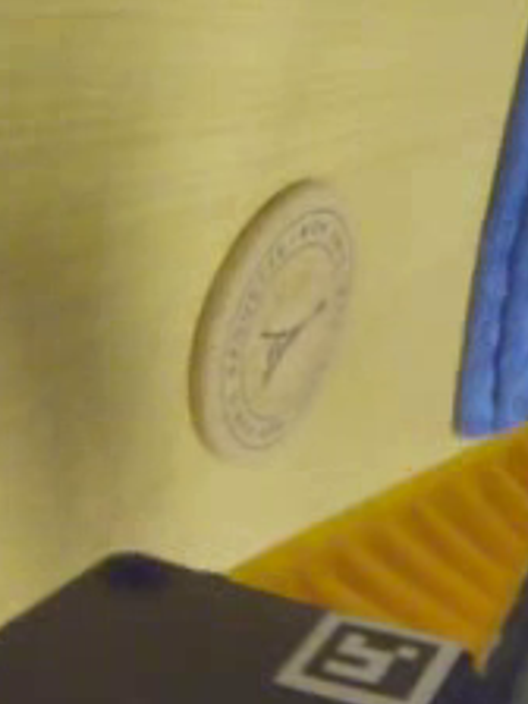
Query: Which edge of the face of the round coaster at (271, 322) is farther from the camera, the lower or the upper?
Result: The lower edge
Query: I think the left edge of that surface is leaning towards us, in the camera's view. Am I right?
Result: Yes
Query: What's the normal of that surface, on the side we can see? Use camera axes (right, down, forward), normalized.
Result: (0.87, 0.31, -0.39)
